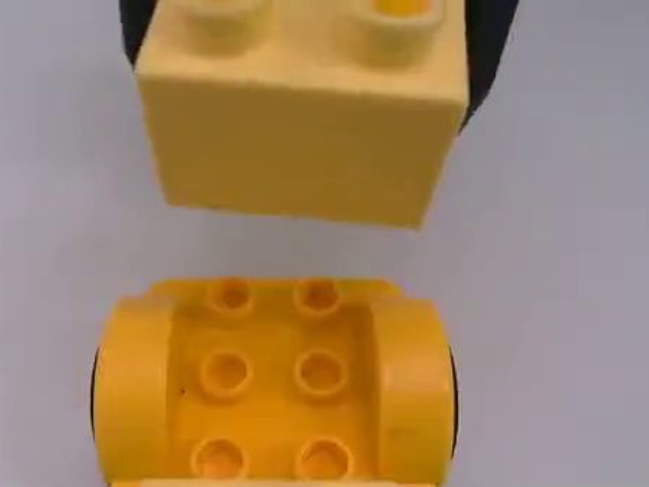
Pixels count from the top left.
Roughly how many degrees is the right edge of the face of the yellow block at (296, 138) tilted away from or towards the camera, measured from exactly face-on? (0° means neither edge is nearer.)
towards the camera by 7°
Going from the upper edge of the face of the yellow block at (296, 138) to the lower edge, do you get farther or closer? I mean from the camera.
farther
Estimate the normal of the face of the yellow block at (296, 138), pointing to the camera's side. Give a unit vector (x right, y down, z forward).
[-0.06, 0.77, -0.64]
